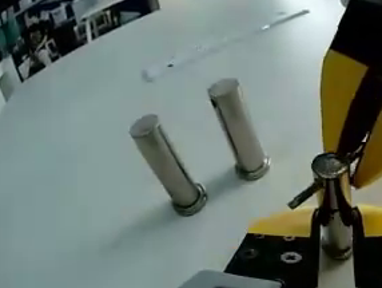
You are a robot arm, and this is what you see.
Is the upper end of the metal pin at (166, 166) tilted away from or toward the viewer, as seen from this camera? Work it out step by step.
Ends: upper (138, 118); lower (198, 211)
Axis, lower to upper (right, down, forward): [-0.39, -0.73, -0.56]
Result: toward

